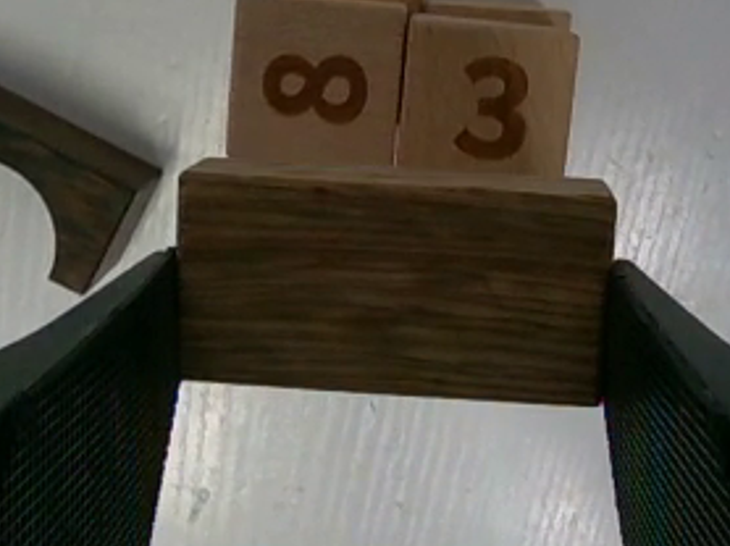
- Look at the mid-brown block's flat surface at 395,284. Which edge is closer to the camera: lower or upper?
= upper
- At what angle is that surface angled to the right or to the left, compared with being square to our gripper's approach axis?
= 3° right
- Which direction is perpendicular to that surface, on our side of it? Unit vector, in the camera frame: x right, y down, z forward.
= x=-0.03, y=0.30, z=-0.95
